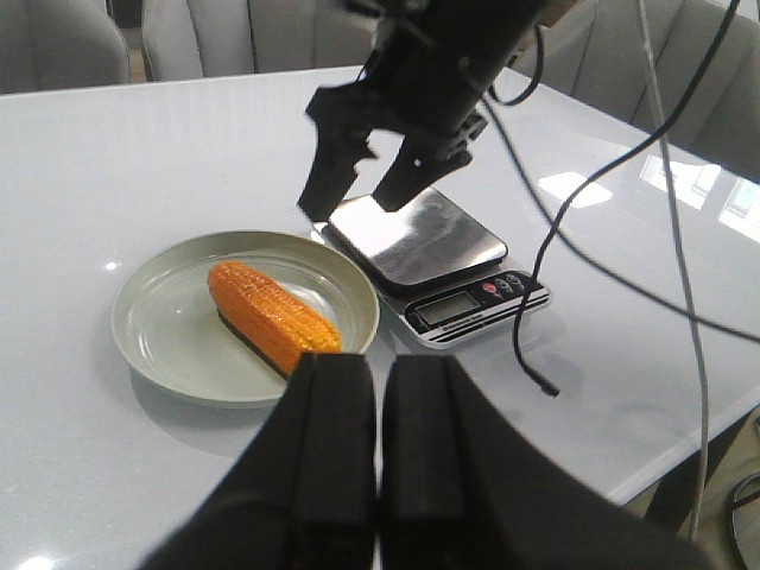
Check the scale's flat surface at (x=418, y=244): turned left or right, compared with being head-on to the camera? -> right
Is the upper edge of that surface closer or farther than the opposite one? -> farther
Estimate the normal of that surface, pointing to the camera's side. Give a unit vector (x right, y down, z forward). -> (0.13, -0.78, -0.62)
